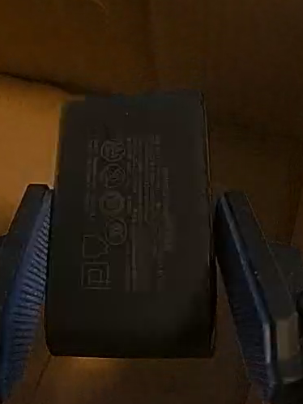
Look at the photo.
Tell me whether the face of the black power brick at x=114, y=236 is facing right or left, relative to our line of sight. Left.
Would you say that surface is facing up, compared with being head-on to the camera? Yes.
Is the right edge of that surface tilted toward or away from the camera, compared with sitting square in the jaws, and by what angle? Toward by 8°.
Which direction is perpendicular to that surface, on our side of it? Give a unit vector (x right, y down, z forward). [-0.11, -0.29, -0.95]
